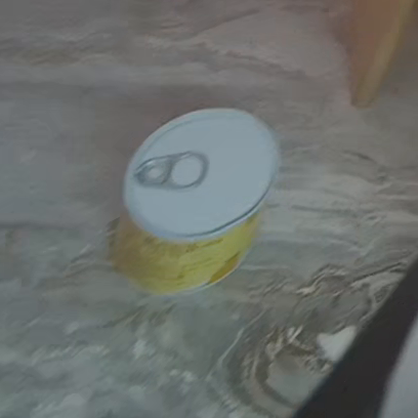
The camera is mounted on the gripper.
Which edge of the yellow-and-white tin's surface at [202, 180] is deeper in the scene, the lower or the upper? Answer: The upper edge.
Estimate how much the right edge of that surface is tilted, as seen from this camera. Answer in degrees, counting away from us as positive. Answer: 3
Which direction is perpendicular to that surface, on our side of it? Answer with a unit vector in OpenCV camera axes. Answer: [0.05, -0.44, -0.90]
